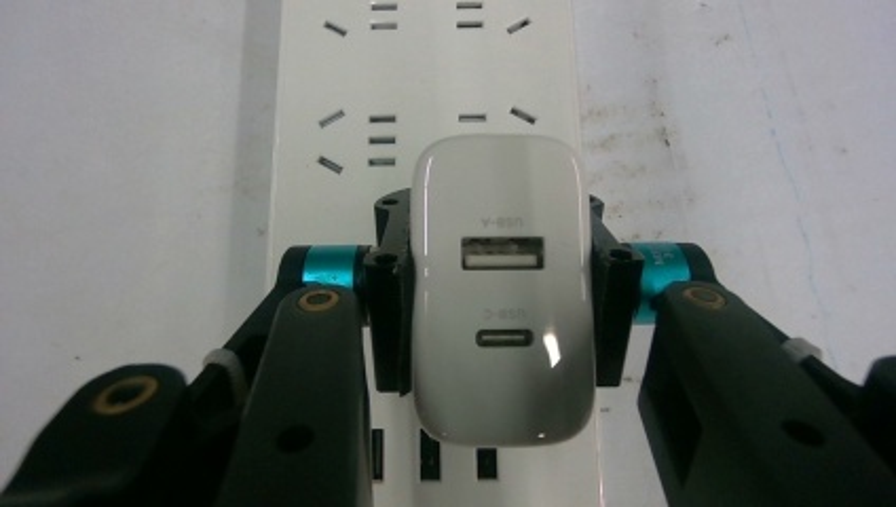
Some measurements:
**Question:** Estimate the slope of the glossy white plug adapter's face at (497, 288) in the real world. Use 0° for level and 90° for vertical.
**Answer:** 3°

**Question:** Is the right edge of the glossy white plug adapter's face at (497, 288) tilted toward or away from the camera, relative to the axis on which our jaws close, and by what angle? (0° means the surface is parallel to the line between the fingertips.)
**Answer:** Toward the camera by 3°

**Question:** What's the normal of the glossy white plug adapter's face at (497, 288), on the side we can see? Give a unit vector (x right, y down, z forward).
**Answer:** [-0.04, -0.14, -0.99]

